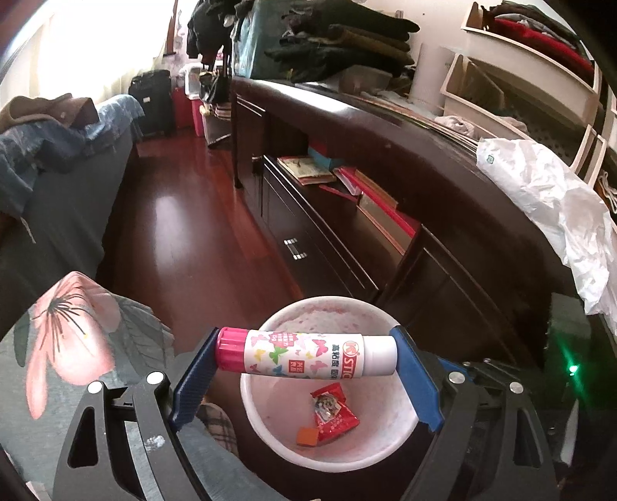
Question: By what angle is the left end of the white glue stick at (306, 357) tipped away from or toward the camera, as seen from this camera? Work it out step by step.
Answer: Ends: left (215, 348); right (396, 357)
Axis, right to left (right, down, forward): [-1.00, -0.04, 0.02]
Result: away by 1°

